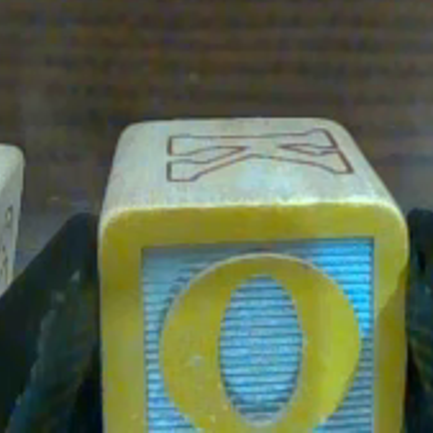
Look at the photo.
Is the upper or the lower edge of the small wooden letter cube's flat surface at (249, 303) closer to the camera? Upper.
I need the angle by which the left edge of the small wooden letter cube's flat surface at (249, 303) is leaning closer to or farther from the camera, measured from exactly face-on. Closer by 4 deg.
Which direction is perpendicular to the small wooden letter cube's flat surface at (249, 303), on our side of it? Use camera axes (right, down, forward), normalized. x=0.02, y=0.30, z=-0.95
